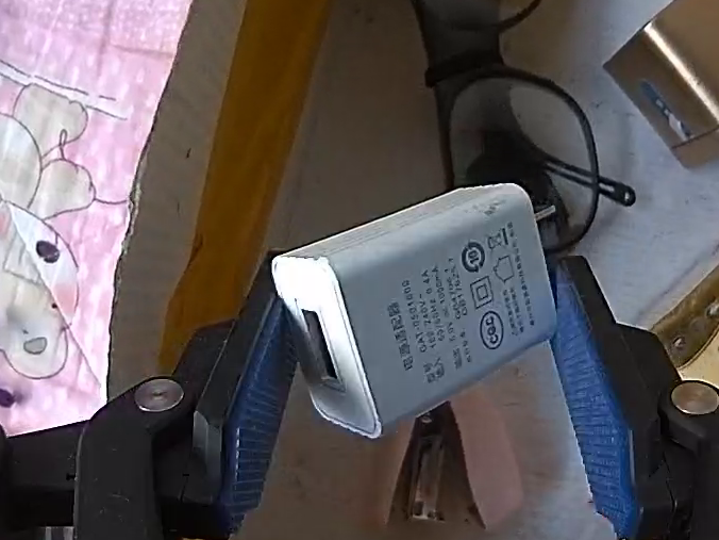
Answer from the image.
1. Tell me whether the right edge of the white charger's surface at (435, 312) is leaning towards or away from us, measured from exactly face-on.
away from us
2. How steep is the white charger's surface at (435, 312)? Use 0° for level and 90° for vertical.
32 degrees
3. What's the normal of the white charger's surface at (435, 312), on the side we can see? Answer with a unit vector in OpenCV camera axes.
(0.50, 0.01, -0.87)
